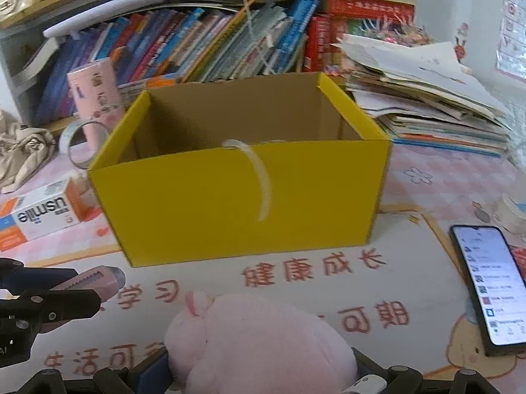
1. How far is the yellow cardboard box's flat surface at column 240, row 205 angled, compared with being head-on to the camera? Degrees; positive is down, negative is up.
39
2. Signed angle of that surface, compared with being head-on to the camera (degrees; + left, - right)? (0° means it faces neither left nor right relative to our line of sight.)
-3
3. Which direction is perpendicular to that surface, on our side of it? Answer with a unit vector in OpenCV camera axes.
(0.09, 0.61, -0.79)
